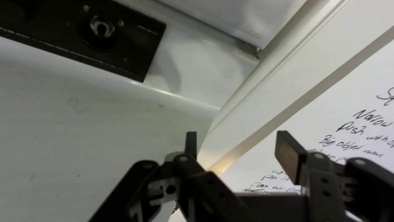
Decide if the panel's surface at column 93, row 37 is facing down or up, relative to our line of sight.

Down.

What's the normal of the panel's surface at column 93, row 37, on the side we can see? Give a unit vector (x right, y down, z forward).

x=0.11, y=0.67, z=-0.73

